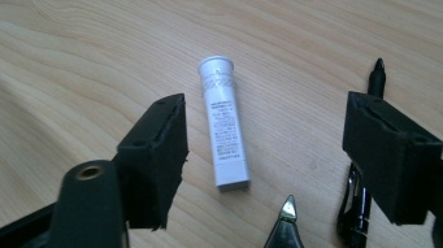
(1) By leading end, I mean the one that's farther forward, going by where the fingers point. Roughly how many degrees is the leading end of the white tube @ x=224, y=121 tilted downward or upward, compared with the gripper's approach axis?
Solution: 40 degrees up.
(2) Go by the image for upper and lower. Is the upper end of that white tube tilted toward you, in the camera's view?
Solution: Nope.
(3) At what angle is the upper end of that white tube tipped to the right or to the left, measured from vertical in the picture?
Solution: 7 degrees left.
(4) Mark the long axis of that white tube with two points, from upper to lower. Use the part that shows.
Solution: x=216, y=56 and x=232, y=190
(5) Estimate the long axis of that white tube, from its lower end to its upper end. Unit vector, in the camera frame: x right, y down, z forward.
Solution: x=-0.10, y=-0.90, z=0.43
